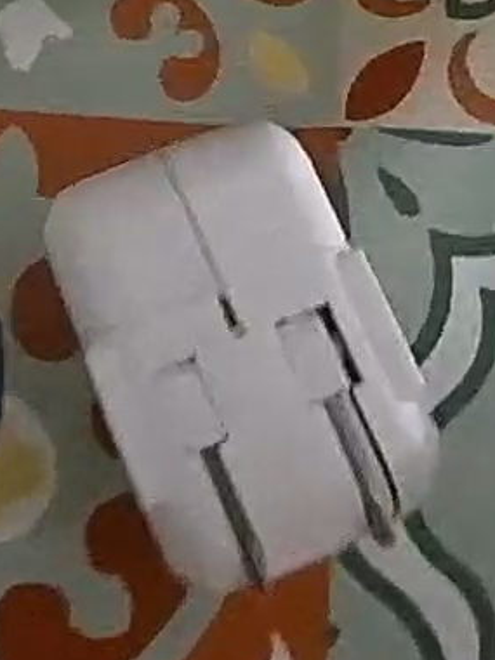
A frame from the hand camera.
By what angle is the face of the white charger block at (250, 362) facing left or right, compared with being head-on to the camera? Right by 5°
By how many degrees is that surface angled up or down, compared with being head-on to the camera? Up by 6°
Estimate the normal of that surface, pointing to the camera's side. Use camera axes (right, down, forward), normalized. [0.08, -0.13, -0.99]
